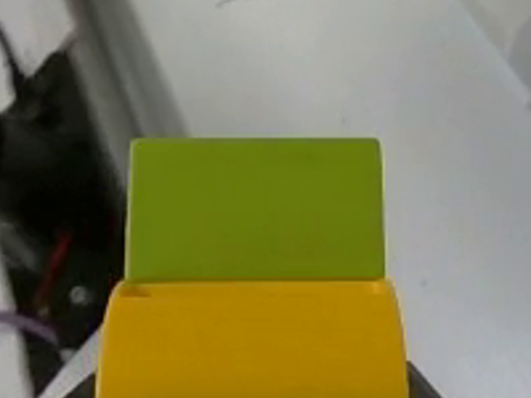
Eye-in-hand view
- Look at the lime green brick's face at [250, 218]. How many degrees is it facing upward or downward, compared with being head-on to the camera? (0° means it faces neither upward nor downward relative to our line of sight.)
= upward by 25 deg
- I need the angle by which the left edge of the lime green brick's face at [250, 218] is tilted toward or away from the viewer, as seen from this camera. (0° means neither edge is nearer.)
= away from the viewer by 3 deg
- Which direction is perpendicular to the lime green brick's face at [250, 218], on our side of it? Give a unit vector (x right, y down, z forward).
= x=-0.04, y=-0.43, z=-0.90
